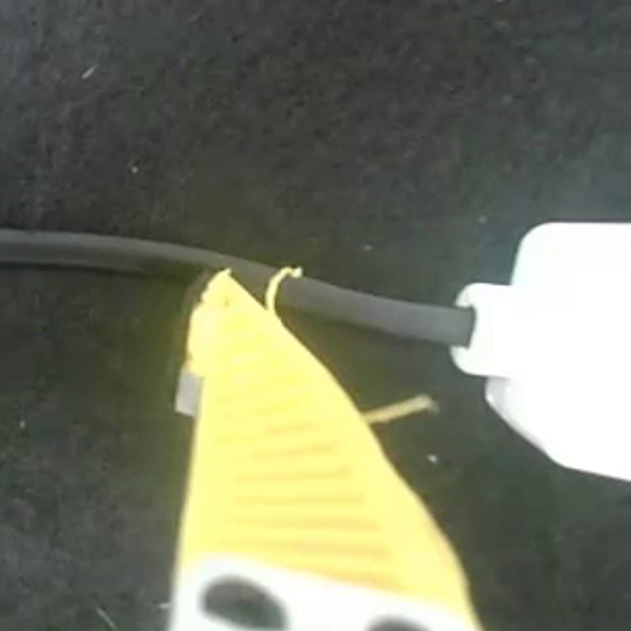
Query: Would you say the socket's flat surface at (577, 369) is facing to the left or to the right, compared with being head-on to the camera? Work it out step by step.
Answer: Normal (right, down, forward): [-0.48, 0.11, -0.87]
Result: to the left
